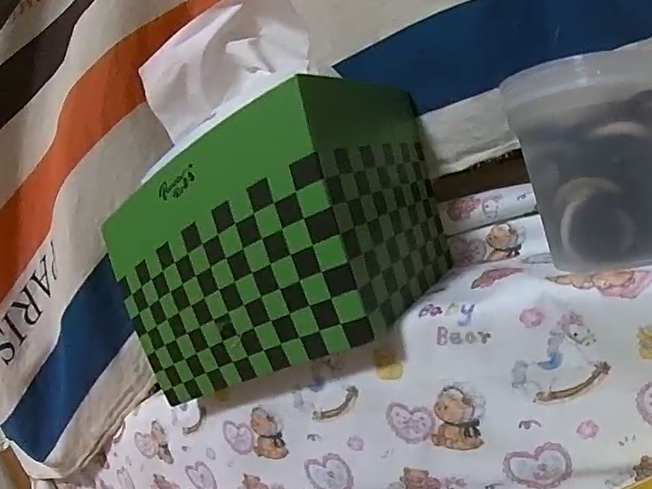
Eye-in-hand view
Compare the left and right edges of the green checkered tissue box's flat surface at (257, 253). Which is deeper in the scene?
left
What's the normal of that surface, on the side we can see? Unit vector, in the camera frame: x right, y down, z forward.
[-0.49, 0.22, -0.84]
